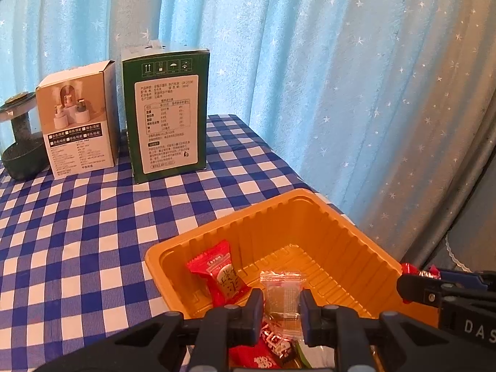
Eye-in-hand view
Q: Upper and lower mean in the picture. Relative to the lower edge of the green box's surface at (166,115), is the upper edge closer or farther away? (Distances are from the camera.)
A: closer
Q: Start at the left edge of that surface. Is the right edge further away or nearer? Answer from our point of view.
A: further away
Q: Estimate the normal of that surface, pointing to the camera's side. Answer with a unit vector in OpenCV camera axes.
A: [0.42, 0.54, -0.73]
